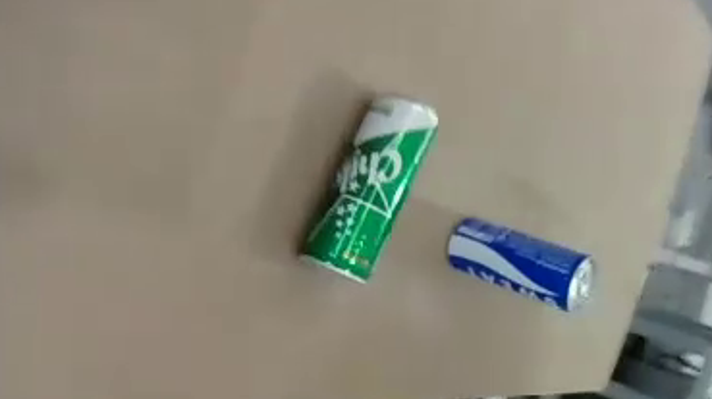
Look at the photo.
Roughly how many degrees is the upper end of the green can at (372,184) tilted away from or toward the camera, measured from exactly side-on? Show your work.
Ends: upper (413,98); lower (332,271)
Axis, lower to upper (right, down, forward): (0.41, -0.91, 0.10)
Result: away by 8 degrees

